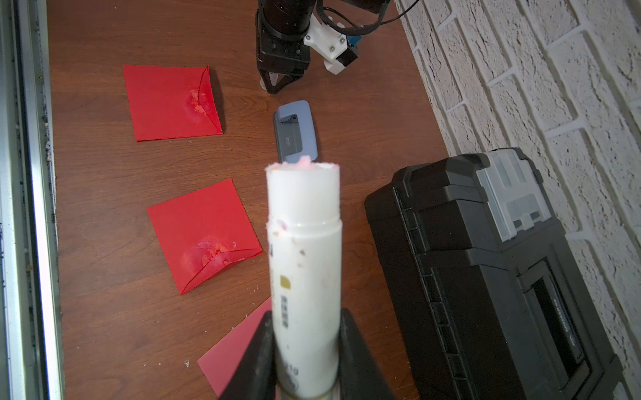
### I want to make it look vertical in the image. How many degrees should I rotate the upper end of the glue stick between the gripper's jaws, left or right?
Turn it 1 degree right

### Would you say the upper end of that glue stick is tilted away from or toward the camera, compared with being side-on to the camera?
Toward the camera

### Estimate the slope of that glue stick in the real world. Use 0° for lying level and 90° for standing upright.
23 degrees

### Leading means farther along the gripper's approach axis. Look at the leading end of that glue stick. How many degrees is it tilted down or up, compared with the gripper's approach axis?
73 degrees up

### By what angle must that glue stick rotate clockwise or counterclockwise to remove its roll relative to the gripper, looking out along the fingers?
Turn it 2 degrees clockwise

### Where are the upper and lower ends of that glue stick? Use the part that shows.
(x=300, y=157) and (x=306, y=399)

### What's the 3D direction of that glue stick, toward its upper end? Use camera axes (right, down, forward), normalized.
[-0.01, -0.98, -0.18]

